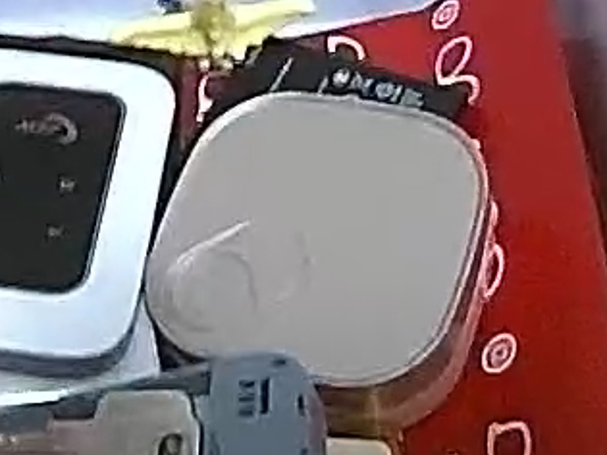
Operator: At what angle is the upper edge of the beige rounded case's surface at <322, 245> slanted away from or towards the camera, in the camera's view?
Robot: 32 deg away
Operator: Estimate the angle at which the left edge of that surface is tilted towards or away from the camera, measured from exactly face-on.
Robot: 9 deg away
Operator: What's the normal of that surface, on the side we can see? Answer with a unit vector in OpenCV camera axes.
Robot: (-0.14, -0.53, -0.83)
